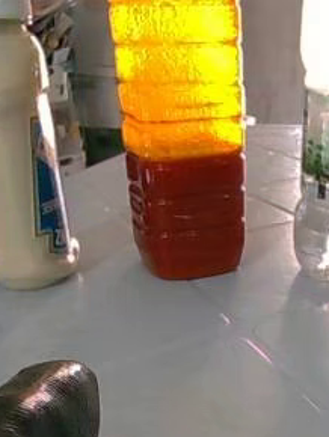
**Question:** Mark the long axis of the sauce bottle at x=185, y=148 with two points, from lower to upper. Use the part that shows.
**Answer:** x=190, y=278 and x=180, y=0

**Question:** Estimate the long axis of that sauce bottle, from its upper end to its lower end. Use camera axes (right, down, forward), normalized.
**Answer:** [0.04, 0.97, 0.23]

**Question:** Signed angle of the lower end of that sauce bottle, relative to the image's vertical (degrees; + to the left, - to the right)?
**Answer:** -2

